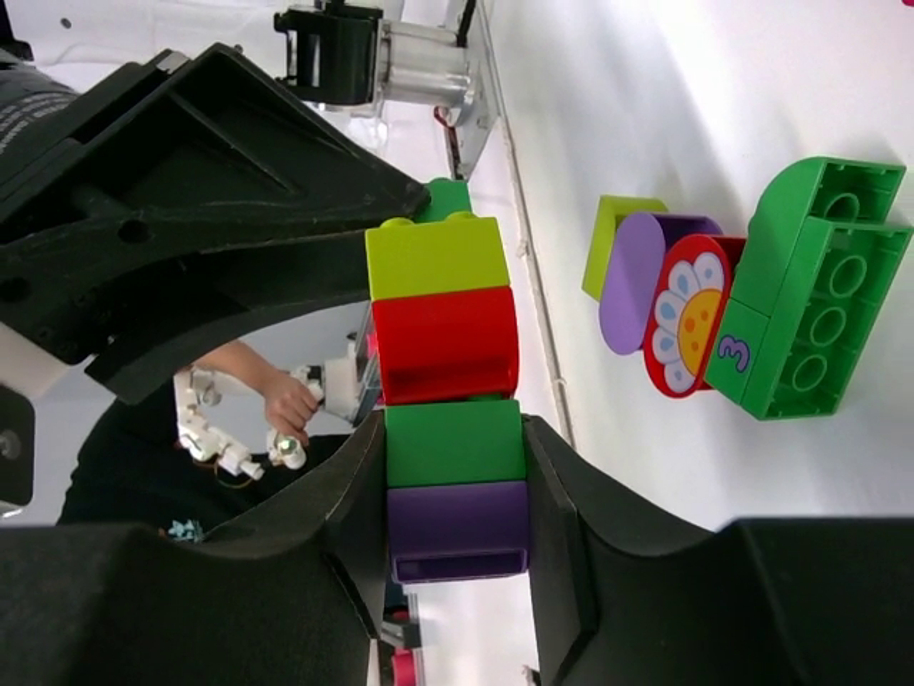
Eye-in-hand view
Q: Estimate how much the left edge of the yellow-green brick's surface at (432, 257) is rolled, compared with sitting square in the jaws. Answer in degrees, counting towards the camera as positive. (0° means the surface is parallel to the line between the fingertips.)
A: 3
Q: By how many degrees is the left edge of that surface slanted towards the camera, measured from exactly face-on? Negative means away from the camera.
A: 0
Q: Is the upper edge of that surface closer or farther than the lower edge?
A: Farther.
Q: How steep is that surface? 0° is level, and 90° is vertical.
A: 76°.
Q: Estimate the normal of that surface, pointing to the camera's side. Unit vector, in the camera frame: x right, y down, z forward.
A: (0.03, -0.28, -0.96)
